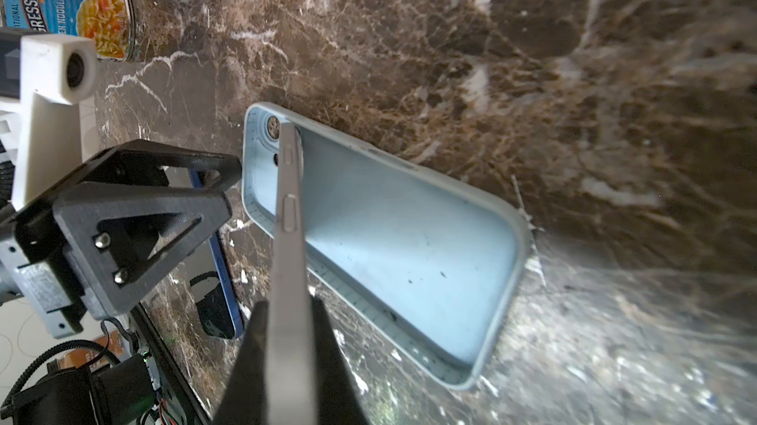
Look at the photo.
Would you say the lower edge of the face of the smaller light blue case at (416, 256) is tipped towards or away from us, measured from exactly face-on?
away

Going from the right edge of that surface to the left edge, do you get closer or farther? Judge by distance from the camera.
farther

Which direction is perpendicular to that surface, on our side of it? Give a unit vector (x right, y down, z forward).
(-0.53, 0.29, -0.80)

